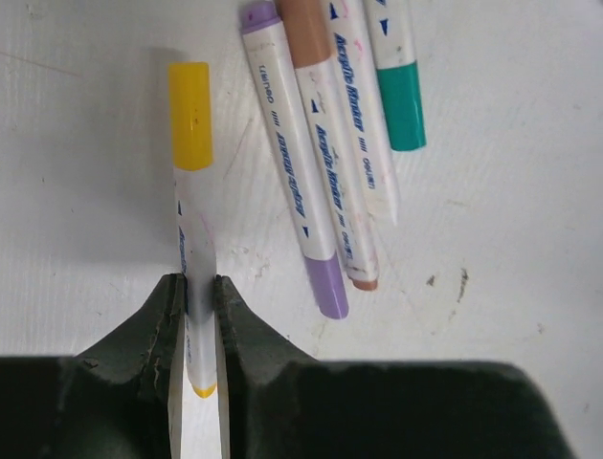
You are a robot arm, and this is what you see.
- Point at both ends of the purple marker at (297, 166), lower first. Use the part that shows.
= (337, 319) and (254, 3)
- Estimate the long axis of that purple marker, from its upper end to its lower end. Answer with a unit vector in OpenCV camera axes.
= x=0.23, y=0.85, z=0.47
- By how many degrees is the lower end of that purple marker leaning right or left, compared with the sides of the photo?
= 15 degrees right.
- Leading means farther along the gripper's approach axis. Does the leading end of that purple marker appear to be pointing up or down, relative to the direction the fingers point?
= Up.
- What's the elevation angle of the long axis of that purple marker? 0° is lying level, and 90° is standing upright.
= 0 degrees.
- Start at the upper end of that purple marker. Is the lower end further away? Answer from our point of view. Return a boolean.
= True
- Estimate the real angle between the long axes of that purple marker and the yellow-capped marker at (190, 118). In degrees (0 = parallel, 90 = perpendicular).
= 16 degrees.
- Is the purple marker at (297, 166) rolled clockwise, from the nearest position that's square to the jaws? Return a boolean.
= False
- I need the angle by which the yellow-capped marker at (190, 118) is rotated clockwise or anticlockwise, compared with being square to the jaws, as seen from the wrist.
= 5 degrees anticlockwise.
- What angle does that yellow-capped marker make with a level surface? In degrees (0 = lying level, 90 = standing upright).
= 3 degrees.
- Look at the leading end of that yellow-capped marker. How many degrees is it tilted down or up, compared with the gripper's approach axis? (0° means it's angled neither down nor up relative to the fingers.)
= 60 degrees up.
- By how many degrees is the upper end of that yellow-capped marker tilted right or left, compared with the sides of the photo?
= 5 degrees left.
